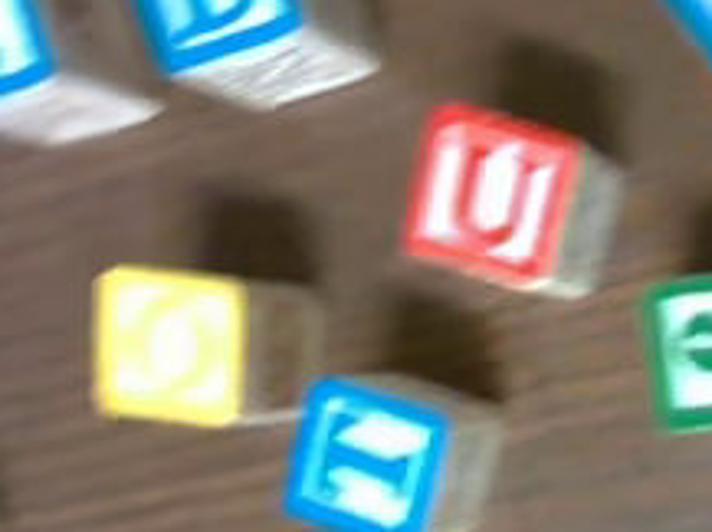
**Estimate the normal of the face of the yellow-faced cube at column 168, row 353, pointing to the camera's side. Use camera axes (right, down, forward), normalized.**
(-0.47, -0.05, -0.88)

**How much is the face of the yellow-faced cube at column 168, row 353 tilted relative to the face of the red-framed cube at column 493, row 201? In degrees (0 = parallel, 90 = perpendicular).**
1 deg

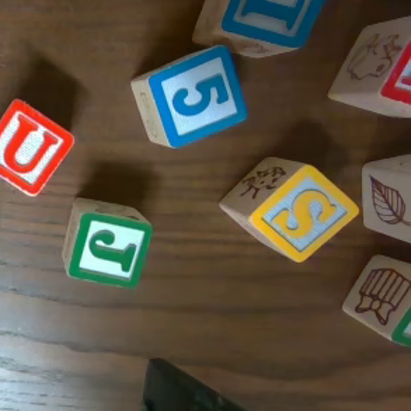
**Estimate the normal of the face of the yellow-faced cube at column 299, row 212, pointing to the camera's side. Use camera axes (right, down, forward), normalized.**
(0.33, 0.20, -0.92)

